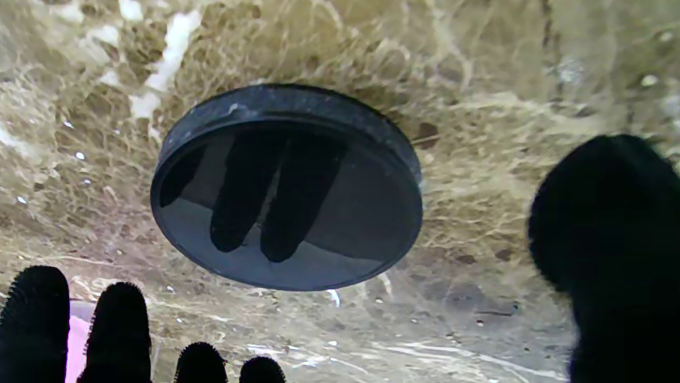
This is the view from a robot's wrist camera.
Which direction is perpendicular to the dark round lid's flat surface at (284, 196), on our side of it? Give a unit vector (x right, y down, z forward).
x=-0.04, y=0.70, z=-0.71
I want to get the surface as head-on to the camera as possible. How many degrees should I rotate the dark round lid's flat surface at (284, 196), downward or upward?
Turn it 45° upward
